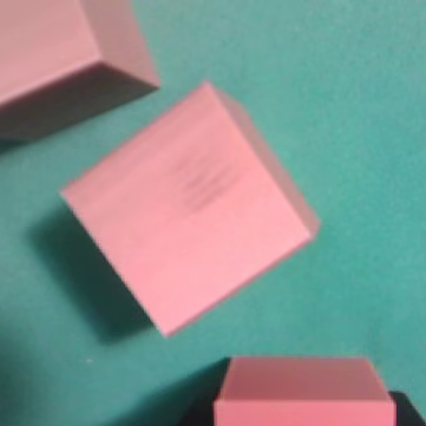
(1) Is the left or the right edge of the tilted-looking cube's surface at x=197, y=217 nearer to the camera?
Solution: The right edge
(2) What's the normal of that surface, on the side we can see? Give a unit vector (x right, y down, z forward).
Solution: [-0.23, 0.08, -0.97]
